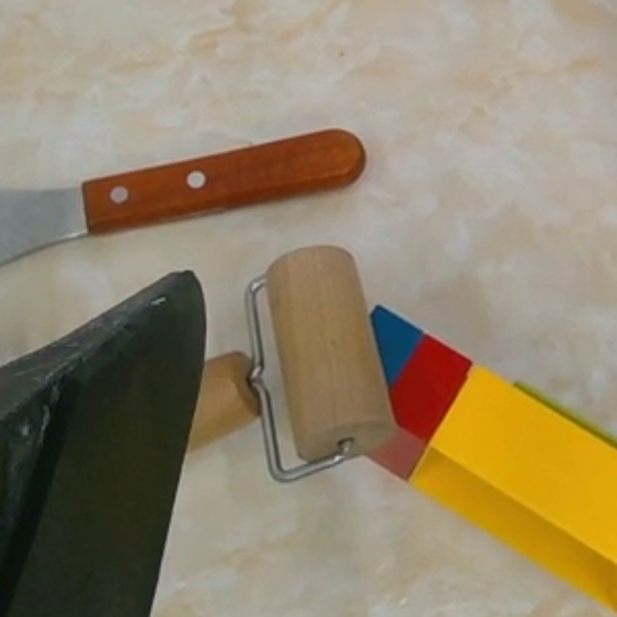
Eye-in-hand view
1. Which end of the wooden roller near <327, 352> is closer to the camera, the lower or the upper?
the lower end
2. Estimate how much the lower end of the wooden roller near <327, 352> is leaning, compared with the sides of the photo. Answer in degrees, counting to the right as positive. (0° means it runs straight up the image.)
14
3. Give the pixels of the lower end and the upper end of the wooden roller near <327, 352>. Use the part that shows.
<354, 458> and <301, 249>
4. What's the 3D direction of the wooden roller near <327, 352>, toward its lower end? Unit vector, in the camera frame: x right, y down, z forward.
(0.22, 0.86, -0.46)
